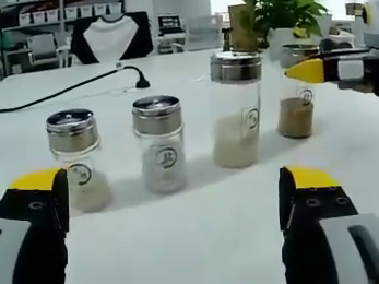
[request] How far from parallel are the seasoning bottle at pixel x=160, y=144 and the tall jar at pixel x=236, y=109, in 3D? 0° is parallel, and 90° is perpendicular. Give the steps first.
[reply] Ends: upper x=154, y=96; lower x=167, y=192
Axis, lower to upper (right, down, forward): x=-0.08, y=-0.90, z=-0.43
Other ends: upper x=234, y=51; lower x=236, y=167
Other axis, lower to upper: x=-0.08, y=-0.89, z=-0.45
Result: 1 deg
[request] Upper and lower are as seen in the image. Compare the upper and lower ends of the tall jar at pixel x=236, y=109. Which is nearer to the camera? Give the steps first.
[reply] Ends: lower x=236, y=167; upper x=234, y=51
Axis, upper to lower (right, down, forward): x=0.08, y=0.89, z=0.45
Result: Upper
